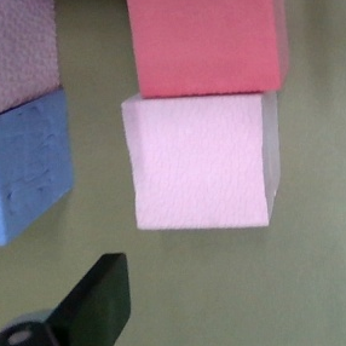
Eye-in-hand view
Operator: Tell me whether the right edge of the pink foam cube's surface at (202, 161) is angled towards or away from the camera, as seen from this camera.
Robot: towards the camera
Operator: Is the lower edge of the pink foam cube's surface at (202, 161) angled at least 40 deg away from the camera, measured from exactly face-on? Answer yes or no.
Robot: no
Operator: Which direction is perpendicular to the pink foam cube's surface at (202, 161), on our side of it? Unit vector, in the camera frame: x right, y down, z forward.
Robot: [-0.26, 0.36, -0.90]
